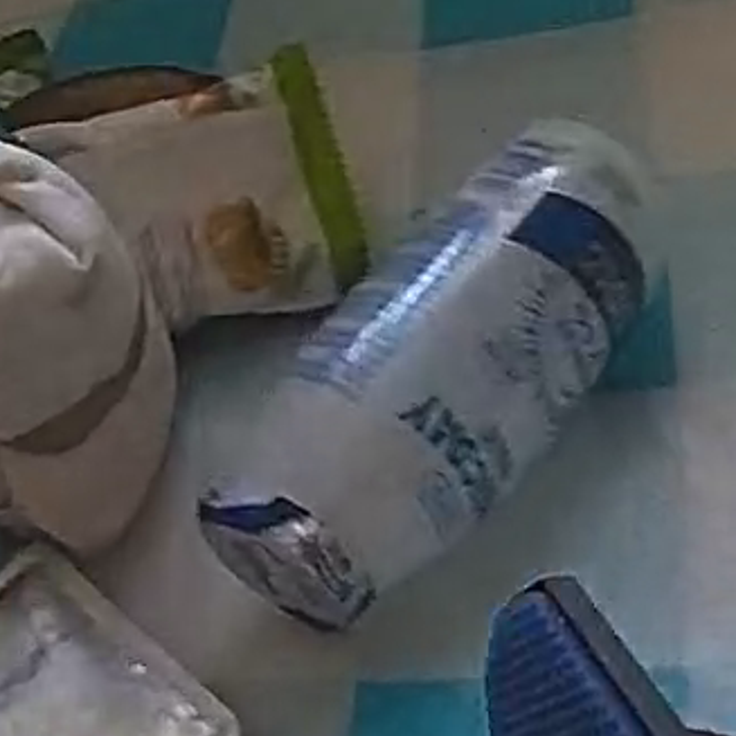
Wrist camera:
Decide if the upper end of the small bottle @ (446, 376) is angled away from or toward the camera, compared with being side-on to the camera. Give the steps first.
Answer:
Ends: upper (632, 155); lower (249, 588)
Axis, lower to upper (right, down, forward): [0.65, -0.69, 0.33]
Result: Away from the camera
